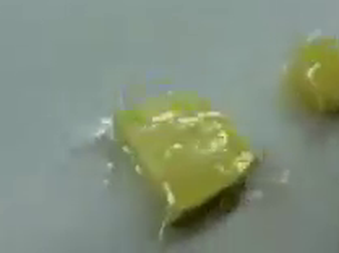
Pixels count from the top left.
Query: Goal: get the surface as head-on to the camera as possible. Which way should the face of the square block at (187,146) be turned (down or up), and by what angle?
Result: Turn it down by 29 degrees
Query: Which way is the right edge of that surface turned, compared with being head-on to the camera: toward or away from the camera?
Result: Away from the camera
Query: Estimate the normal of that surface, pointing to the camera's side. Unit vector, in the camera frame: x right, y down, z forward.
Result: x=0.17, y=-0.53, z=-0.83
